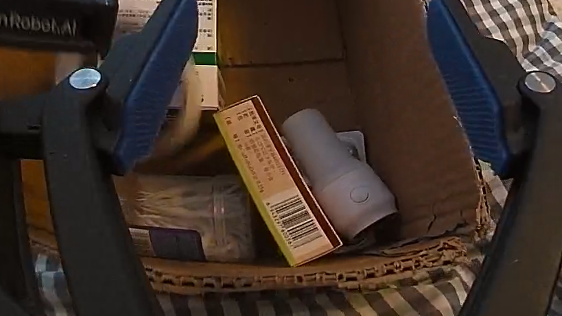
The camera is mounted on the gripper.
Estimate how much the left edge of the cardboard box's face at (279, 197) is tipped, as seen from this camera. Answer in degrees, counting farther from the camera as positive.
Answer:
0
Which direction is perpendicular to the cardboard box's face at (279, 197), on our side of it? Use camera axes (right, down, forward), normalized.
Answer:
[0.00, -0.16, -0.99]
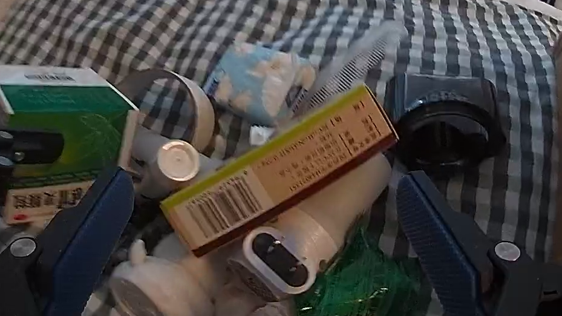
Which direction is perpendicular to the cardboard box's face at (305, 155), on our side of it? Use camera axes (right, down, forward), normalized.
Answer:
[0.02, 0.13, -0.99]
